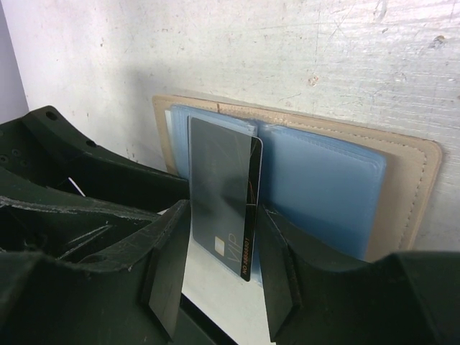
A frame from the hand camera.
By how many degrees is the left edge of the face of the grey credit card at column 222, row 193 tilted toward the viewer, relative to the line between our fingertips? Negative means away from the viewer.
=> -48
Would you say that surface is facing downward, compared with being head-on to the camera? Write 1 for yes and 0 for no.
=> 1
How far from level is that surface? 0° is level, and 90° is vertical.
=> 2 deg
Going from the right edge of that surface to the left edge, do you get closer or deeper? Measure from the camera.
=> Deeper
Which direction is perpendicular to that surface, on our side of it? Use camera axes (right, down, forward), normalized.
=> [-0.74, 0.24, -0.63]
